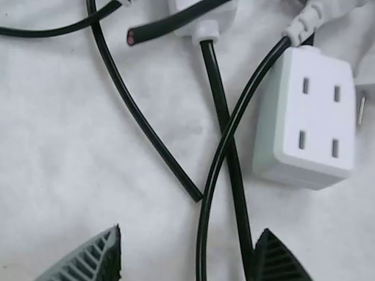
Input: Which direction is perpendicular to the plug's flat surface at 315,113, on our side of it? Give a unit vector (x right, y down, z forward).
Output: [0.30, -0.34, -0.89]
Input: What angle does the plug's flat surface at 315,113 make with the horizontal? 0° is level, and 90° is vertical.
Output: 18 deg
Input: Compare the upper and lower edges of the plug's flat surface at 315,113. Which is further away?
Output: the upper edge
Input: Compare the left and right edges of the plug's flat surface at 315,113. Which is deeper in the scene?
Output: the right edge
